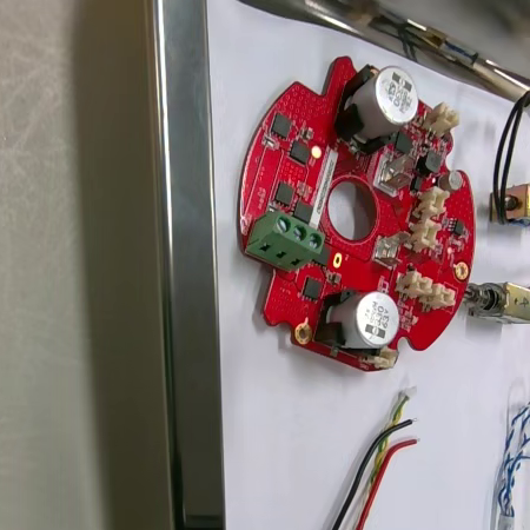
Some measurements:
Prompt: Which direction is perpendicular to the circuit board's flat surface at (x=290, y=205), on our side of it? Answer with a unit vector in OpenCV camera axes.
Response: (0.56, -0.11, -0.82)

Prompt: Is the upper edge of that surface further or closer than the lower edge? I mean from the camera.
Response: further

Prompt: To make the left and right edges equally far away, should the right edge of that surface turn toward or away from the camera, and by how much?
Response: turn it 38° toward the camera

